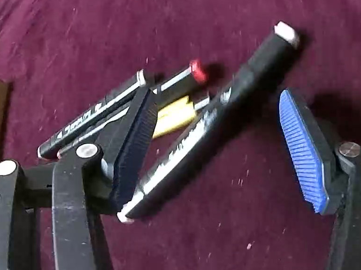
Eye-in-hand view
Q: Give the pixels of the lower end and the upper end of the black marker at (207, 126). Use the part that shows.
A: (120, 220) and (288, 25)
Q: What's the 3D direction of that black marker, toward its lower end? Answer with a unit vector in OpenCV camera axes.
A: (-0.61, 0.73, 0.30)
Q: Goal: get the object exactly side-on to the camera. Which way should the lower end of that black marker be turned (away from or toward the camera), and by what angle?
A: turn it 16° toward the camera
